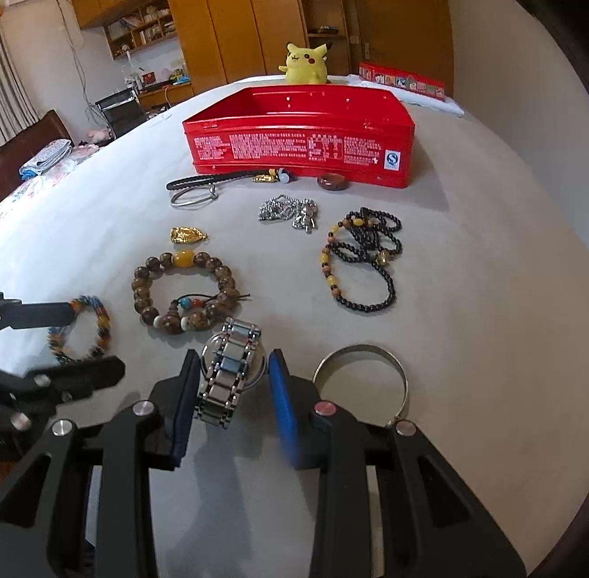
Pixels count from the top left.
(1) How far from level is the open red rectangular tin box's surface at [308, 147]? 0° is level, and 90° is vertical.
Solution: 88°
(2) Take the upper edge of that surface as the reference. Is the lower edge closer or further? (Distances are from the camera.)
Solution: Further
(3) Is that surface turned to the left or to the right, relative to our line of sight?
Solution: Left
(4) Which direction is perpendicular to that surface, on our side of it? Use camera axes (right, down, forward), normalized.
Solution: x=-0.24, y=0.73, z=-0.64
